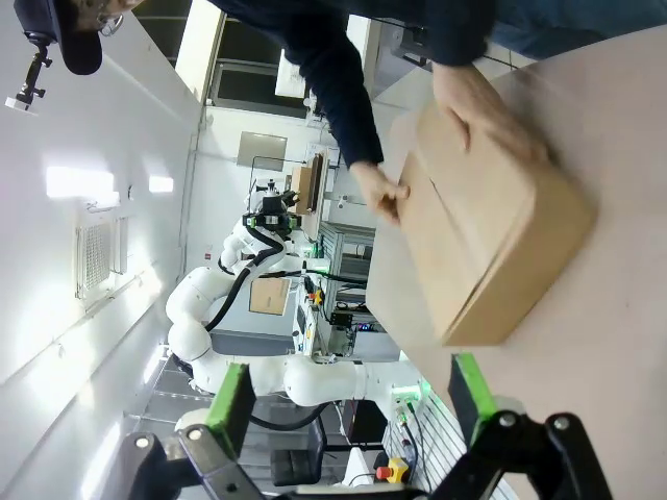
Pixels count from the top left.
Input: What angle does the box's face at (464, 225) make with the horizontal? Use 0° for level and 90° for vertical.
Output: 0 deg
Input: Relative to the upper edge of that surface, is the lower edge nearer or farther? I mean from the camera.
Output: nearer
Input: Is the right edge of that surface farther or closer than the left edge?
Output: closer
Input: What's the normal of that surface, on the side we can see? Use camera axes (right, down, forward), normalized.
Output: x=-0.97, y=-0.12, z=-0.21
